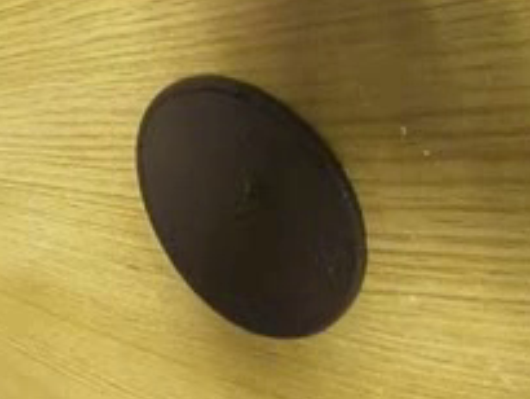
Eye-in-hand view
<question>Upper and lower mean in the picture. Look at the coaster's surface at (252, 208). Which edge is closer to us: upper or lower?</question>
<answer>Upper</answer>
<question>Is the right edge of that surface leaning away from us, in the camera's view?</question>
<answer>No</answer>
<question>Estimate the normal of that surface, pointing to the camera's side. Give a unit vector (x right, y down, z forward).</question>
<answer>x=-0.66, y=0.45, z=-0.60</answer>
